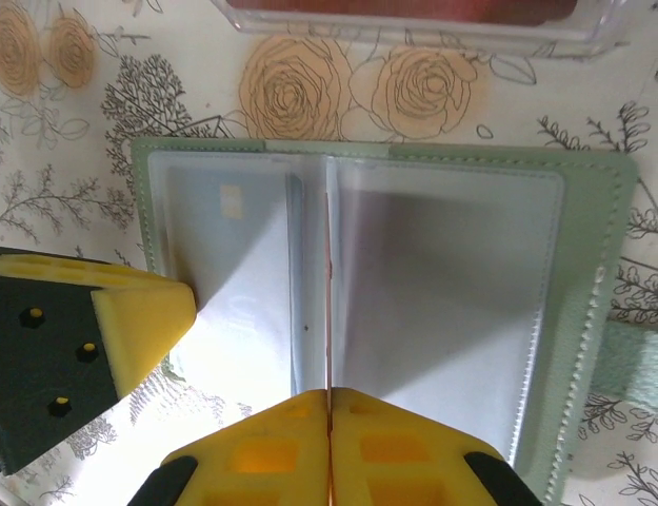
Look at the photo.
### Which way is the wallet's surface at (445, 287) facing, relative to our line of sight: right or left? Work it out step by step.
Normal (right, down, forward): x=-0.40, y=0.25, z=-0.88
Result: Left

